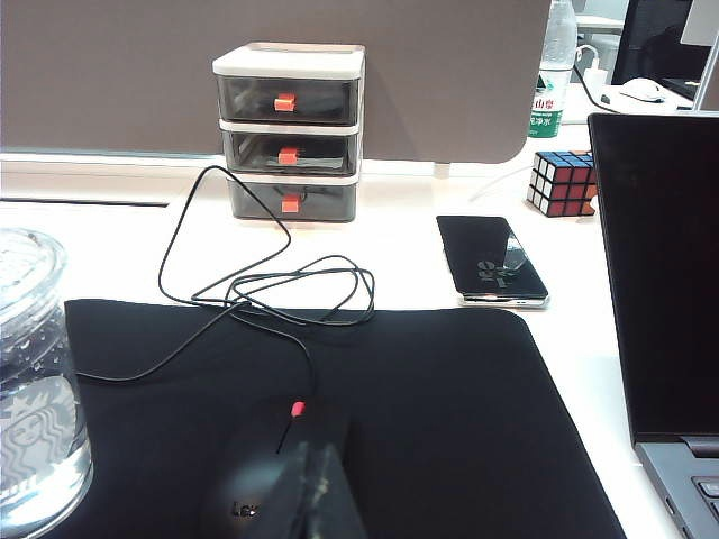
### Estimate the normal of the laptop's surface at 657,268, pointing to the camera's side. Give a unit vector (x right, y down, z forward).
[-0.10, -0.20, -0.98]

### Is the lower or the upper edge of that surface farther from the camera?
the upper edge

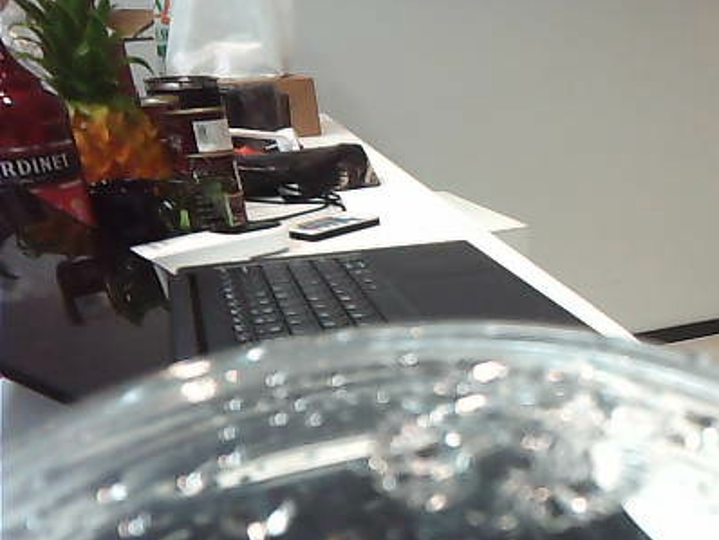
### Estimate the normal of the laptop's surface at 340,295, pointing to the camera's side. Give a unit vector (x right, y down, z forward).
[-0.09, -0.96, -0.26]

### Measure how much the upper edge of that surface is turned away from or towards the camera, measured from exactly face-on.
away from the camera by 73°

